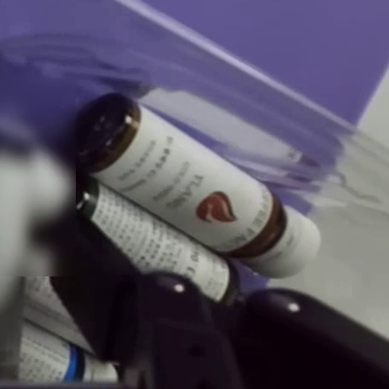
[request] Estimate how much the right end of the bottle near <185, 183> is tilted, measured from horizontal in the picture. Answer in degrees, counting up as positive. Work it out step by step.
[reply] Ends: right <308, 264>; left <79, 113>
Result: -33
